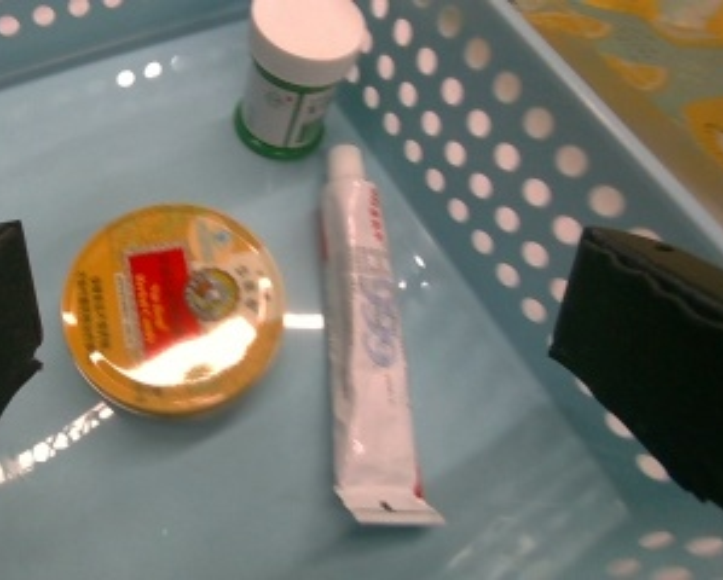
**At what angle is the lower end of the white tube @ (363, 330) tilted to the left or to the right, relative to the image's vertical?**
right by 6 degrees

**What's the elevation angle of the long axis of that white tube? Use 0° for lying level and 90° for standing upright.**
5 degrees

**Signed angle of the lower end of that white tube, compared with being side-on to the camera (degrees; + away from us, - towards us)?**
-15

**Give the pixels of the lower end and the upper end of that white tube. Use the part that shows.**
(384, 527) and (342, 145)

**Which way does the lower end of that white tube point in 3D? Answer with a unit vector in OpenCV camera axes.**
x=0.10, y=0.95, z=-0.30

